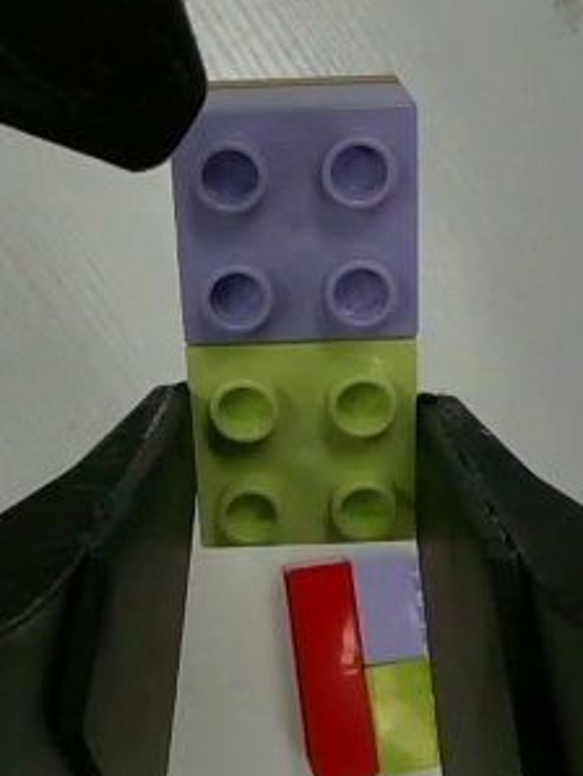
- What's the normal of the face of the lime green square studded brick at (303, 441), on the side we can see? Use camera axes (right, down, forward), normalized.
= [0.02, 0.42, -0.91]
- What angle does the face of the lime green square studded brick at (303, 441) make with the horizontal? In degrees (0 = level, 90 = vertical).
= 31 degrees
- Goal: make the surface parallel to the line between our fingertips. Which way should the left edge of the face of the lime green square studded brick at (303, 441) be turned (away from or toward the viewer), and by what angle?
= Turn it away from the viewer by 3 degrees
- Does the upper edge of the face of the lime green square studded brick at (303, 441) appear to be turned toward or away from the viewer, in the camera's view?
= Toward the viewer
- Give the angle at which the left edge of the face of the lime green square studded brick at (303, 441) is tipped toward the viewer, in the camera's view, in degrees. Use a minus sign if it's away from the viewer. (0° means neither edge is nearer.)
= 2
